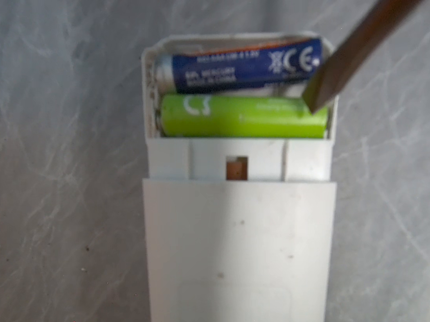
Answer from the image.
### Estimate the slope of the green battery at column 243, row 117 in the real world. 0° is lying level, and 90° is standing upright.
14°.

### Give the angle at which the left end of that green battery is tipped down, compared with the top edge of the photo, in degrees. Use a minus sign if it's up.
-2

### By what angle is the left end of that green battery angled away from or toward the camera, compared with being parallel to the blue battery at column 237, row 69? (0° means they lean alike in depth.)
3° toward.

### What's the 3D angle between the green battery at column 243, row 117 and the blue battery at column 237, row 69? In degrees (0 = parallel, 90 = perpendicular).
7°.

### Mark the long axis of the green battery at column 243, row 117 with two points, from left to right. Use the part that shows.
column 159, row 114 and column 327, row 120

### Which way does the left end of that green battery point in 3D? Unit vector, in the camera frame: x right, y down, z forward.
[-0.99, -0.03, 0.11]

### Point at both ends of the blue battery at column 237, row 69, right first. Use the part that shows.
column 322, row 60 and column 155, row 77

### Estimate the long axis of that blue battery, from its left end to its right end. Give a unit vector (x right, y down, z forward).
[0.98, -0.07, -0.17]

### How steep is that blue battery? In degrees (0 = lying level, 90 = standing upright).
10°.

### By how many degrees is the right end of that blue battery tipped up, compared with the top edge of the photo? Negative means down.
6

